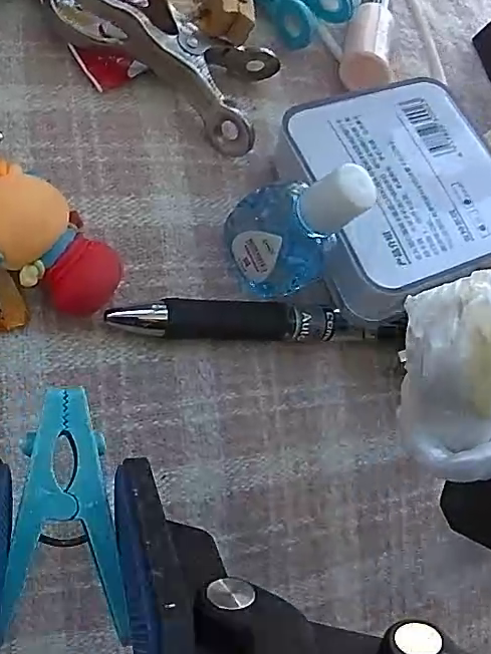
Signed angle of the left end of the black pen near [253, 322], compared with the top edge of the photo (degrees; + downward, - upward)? -2
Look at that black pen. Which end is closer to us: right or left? The left end.
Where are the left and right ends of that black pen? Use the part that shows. [103, 316] and [402, 327]
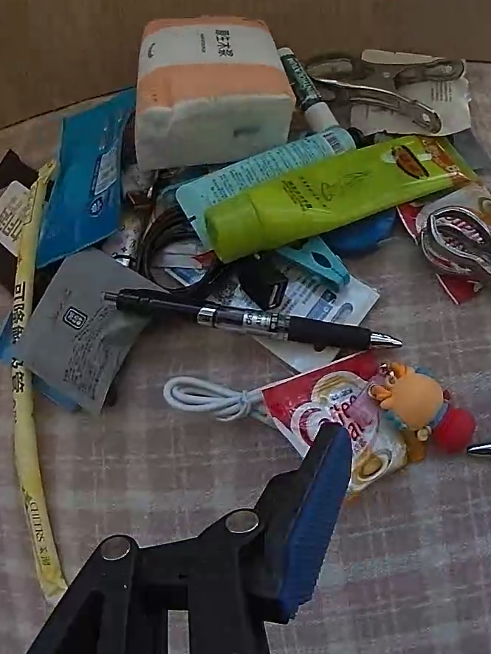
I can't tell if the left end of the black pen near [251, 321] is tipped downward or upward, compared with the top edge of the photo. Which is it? Upward.
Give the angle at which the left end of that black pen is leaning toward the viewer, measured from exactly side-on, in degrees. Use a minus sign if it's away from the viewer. -7
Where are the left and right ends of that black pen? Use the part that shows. [103, 292] and [401, 347]
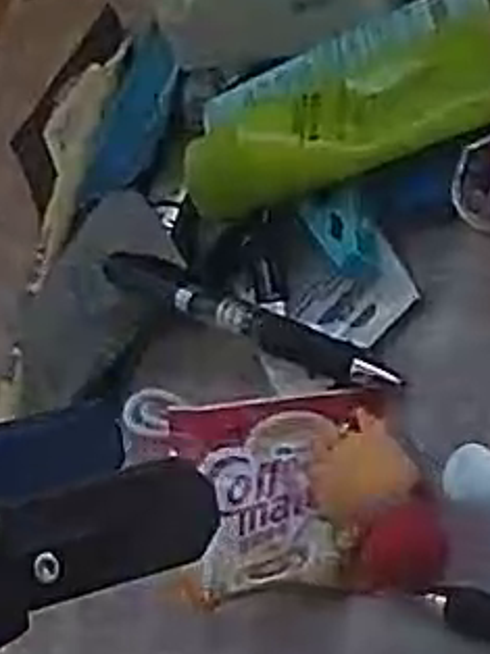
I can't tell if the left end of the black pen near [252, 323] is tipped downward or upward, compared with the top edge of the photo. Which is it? Upward.
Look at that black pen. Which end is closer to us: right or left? The right end.
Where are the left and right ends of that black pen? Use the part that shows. [105, 259] and [402, 385]
